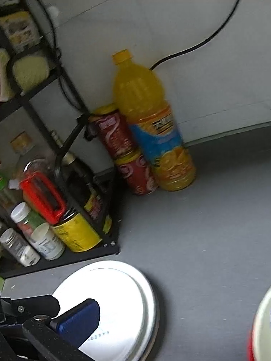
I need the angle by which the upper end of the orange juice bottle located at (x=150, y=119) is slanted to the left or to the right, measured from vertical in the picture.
left by 25°
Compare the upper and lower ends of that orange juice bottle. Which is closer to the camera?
upper
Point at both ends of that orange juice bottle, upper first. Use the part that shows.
(x=118, y=52) and (x=183, y=189)
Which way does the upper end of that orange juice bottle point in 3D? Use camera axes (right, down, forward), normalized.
x=-0.45, y=-0.79, z=-0.41
